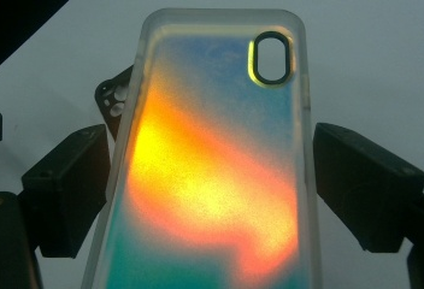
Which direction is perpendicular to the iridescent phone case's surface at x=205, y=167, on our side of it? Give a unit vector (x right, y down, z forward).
[0.04, -0.34, -0.94]
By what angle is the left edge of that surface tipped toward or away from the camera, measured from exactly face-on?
1 degree toward the camera
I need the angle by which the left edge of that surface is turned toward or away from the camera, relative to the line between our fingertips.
3 degrees away from the camera
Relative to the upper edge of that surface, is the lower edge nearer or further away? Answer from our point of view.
Nearer
